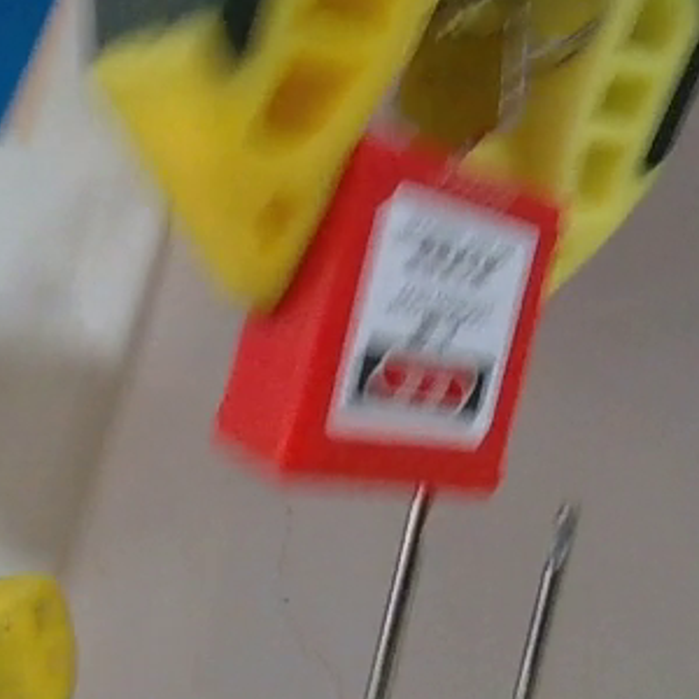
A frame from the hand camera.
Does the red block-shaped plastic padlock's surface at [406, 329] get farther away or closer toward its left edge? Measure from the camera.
Closer
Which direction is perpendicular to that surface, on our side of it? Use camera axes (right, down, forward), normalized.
(0.53, 0.21, -0.82)
